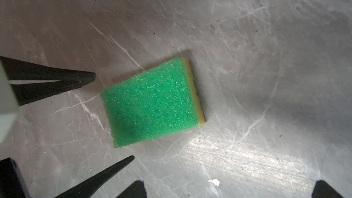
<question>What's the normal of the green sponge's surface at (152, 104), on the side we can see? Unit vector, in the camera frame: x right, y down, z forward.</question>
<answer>(-0.55, 0.10, -0.83)</answer>
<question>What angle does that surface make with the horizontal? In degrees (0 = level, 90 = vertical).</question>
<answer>2°</answer>
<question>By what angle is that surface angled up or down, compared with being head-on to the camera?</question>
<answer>down by 9°</answer>
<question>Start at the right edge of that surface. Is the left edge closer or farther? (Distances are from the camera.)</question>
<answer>farther</answer>
